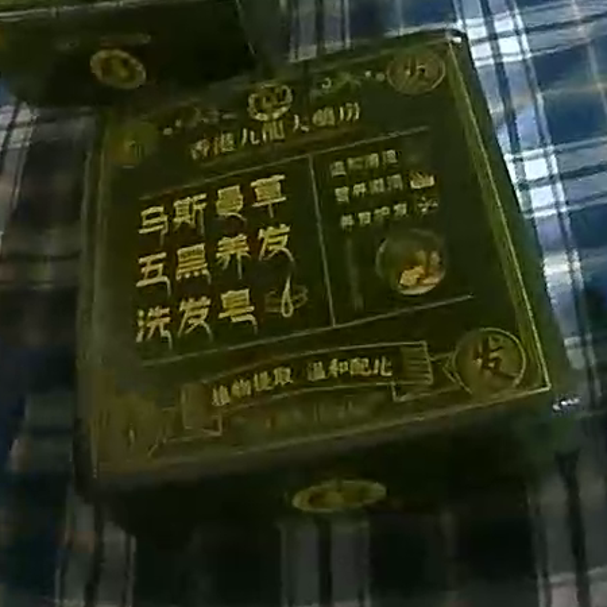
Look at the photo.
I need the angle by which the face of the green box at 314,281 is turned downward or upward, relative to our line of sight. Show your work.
Normal (right, down, forward): (-0.26, -0.41, -0.88)
Result: 26° up

